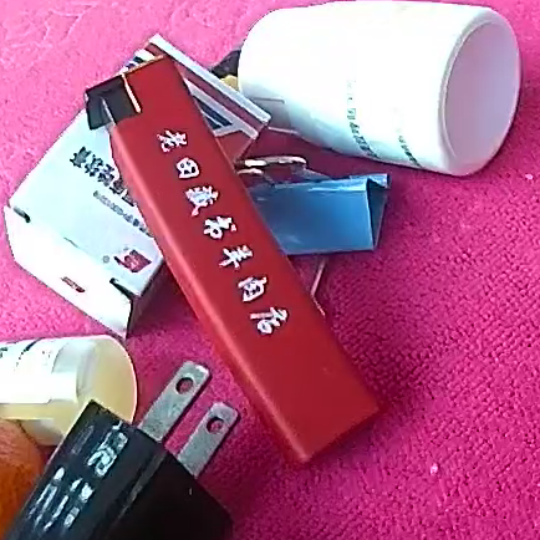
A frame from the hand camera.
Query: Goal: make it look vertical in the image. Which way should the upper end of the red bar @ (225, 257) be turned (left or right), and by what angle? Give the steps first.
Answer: Ends: upper (124, 67); lower (341, 441)
Result: Turn it 30° right.
